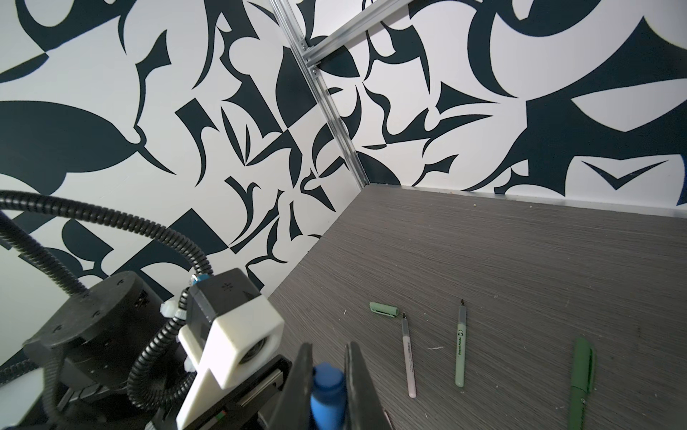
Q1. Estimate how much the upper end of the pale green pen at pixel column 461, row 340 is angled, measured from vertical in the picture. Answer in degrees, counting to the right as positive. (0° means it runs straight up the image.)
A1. 3

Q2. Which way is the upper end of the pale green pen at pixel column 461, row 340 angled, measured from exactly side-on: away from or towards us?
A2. Away

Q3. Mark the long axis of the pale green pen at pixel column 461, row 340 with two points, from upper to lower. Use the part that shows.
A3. column 463, row 299 and column 459, row 386

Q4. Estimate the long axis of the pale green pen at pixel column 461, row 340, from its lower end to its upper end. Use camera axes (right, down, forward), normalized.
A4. x=0.35, y=-0.68, z=0.64

